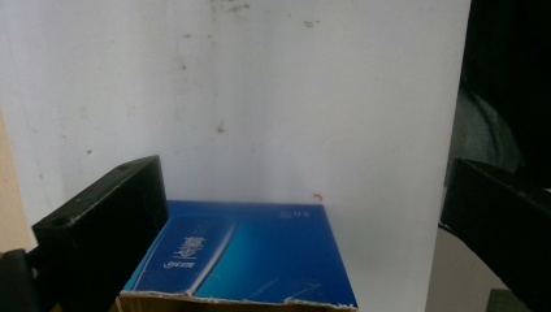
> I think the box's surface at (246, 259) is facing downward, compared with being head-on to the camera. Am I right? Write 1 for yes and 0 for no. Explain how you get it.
Normal (right, down, forward): (0.03, -0.98, -0.21)
Result: 0
